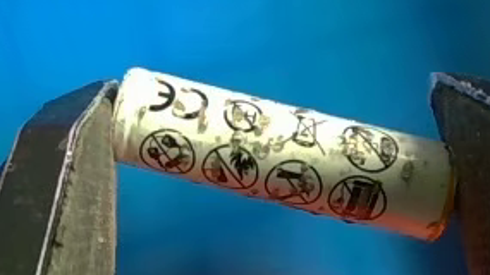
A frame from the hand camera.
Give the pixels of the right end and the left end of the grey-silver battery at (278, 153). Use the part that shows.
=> (453, 199) and (114, 109)
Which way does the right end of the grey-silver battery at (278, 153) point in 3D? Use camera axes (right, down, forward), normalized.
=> (0.97, 0.25, 0.05)
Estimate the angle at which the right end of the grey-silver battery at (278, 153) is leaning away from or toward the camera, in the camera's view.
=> 6° away
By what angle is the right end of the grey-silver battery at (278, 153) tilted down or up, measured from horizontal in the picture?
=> 15° down
